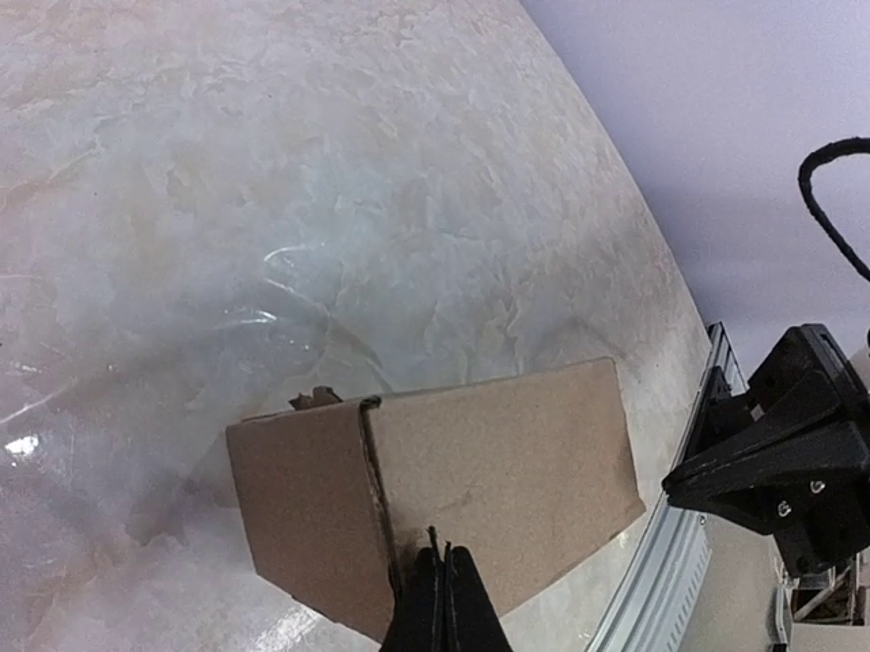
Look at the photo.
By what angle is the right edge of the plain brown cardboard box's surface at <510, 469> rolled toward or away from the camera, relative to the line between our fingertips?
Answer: 39° away
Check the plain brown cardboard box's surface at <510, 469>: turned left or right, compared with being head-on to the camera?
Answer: Right
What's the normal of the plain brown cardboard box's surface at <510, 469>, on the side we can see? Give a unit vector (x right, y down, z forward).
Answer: x=0.62, y=-0.25, z=-0.75
